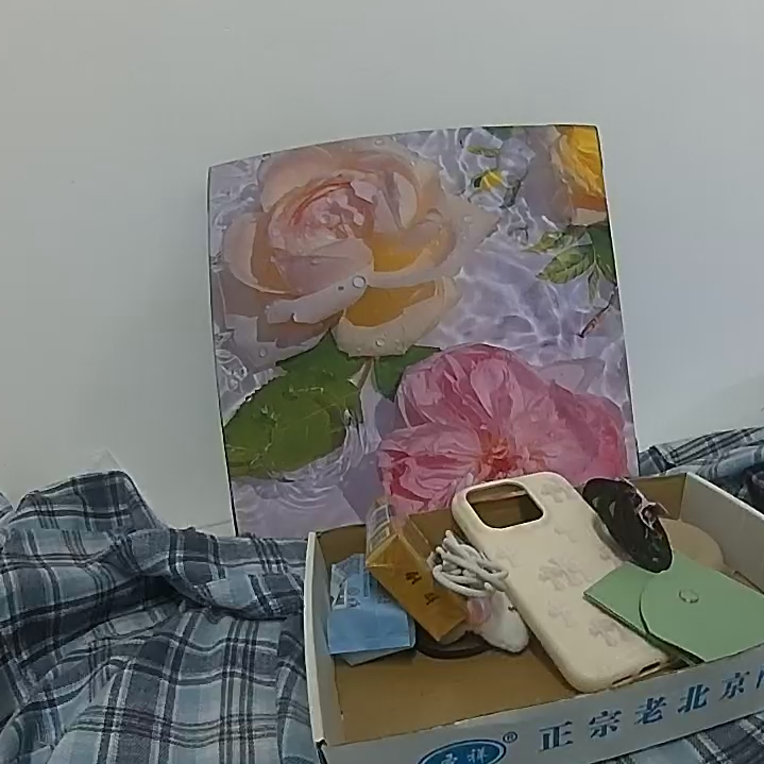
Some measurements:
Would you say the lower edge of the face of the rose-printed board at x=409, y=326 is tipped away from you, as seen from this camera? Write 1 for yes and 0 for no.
0
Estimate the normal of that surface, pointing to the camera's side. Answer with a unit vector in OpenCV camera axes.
x=-0.03, y=-0.12, z=-0.99
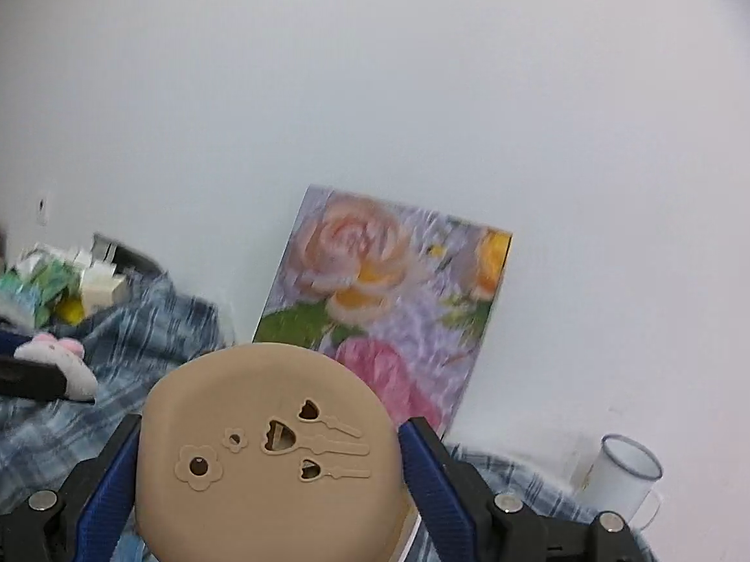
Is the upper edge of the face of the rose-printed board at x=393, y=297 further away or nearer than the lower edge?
Further away
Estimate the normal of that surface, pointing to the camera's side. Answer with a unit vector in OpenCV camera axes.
x=-0.27, y=-0.22, z=-0.94
